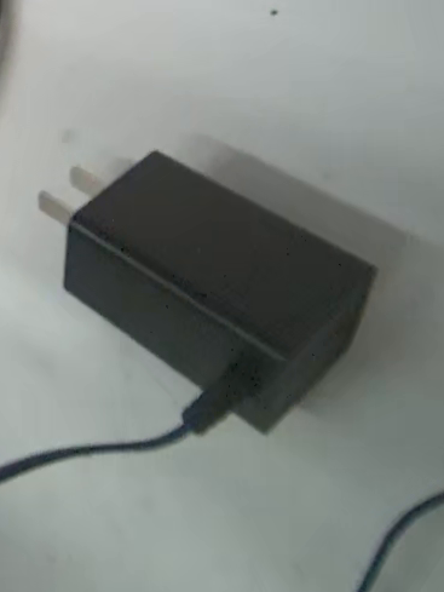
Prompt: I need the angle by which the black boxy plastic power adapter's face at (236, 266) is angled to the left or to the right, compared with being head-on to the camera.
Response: 8 deg right.

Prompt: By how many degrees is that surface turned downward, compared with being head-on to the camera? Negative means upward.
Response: -38

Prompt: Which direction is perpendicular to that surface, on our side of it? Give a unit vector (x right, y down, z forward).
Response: x=0.10, y=-0.59, z=-0.80

